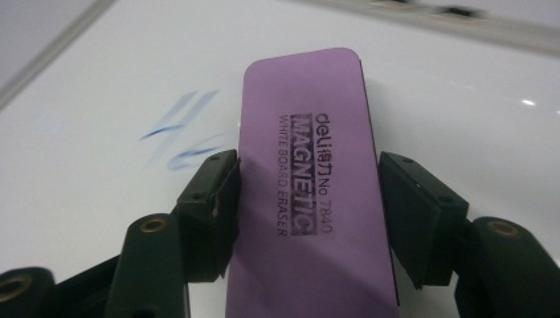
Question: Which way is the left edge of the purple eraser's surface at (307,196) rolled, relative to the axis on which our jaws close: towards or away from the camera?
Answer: away

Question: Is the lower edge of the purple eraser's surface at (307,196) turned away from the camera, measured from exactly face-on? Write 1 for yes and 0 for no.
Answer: 0

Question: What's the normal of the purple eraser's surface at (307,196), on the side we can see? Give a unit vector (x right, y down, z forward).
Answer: [-0.18, -0.39, -0.90]

